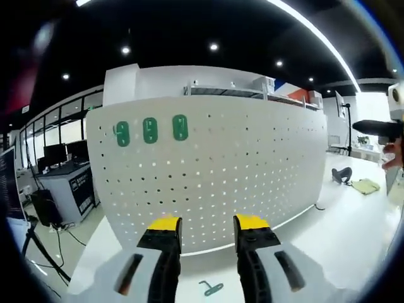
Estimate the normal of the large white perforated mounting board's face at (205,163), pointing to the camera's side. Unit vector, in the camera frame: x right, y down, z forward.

[0.21, 0.14, -0.97]

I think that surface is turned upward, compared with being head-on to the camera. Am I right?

No.

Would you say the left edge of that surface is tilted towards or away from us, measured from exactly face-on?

Towards.

